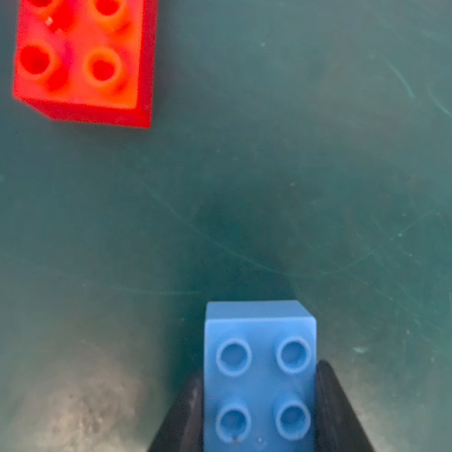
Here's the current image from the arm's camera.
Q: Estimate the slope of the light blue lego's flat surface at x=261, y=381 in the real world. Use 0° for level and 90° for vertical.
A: 7°
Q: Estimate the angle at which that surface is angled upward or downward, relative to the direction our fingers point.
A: 35° up
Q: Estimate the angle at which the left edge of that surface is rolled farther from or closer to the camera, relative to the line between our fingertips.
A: 4° closer
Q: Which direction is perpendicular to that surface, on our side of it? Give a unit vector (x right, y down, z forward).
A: [-0.01, -0.07, -1.00]
